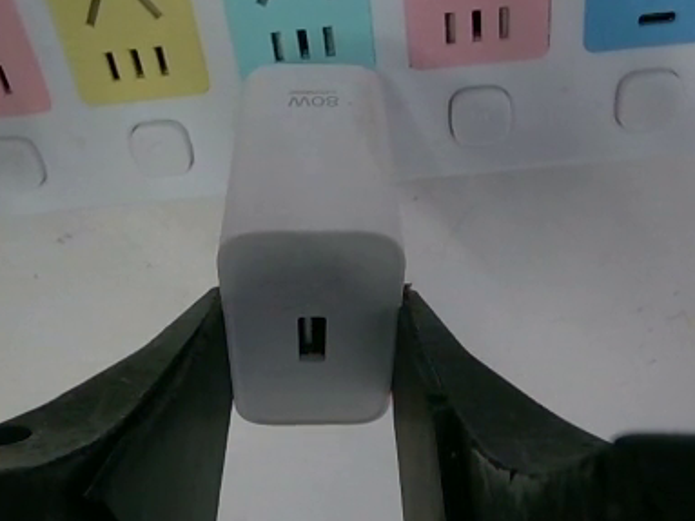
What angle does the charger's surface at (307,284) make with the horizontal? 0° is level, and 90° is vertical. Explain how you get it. Normal (right, down, forward): x=0.05, y=0.65, z=-0.76
Up: x=-0.01, y=0.62, z=-0.79
Result: 4°
